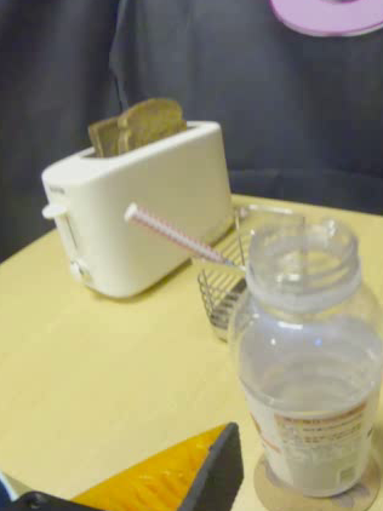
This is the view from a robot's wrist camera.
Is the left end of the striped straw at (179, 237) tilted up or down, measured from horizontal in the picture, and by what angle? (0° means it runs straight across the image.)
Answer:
29° up
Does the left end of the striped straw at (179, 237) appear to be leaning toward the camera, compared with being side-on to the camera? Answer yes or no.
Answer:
Yes
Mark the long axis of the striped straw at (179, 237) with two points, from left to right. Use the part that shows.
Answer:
(127, 208) and (231, 266)
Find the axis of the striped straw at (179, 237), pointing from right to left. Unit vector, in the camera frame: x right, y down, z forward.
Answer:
[-0.82, -0.50, -0.28]
